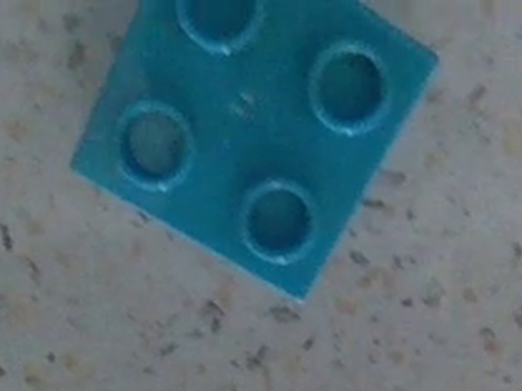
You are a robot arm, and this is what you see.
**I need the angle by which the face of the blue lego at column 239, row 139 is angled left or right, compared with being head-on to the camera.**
2 deg left

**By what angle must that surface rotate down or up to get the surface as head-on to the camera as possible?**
turn it 3 deg up

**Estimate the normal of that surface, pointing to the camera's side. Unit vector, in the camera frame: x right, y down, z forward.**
(-0.02, 0.10, -1.00)

